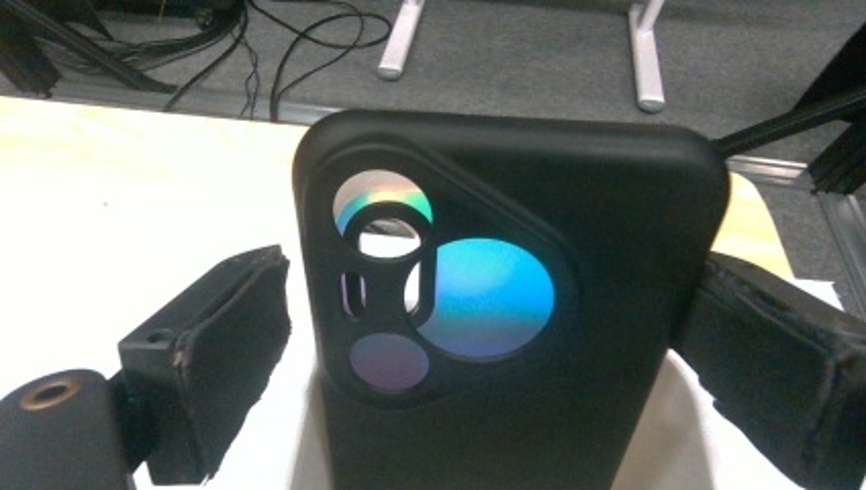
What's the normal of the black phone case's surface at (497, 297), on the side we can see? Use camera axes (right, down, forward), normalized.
[-0.01, 0.46, -0.89]
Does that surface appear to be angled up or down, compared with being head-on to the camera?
down
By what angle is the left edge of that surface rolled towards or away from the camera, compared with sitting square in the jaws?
1° away
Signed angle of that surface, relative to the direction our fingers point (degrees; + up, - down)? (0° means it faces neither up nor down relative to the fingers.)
-9
